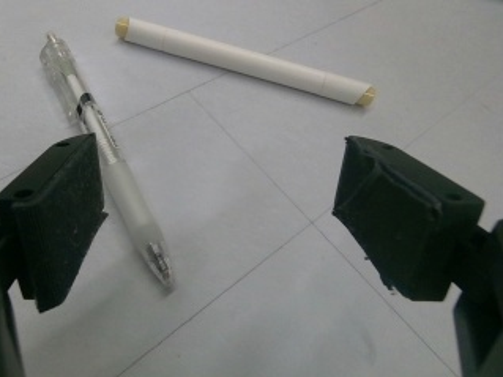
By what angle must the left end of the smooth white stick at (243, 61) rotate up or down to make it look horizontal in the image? Turn it down by 15 deg
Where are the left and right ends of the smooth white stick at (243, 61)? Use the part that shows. (115, 27) and (373, 98)
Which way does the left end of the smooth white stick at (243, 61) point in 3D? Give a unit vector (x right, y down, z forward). (-0.95, -0.29, -0.10)
